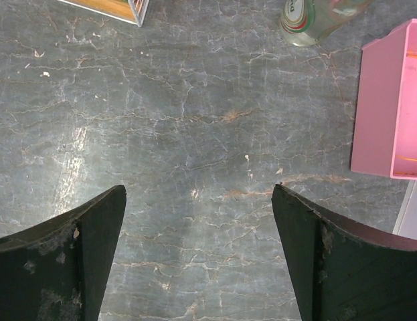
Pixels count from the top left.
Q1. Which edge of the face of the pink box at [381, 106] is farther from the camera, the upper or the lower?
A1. Upper

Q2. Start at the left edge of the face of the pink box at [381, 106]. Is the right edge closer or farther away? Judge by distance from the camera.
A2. Closer

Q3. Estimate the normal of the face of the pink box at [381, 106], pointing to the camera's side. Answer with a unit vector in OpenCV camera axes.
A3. x=-0.99, y=-0.08, z=-0.07

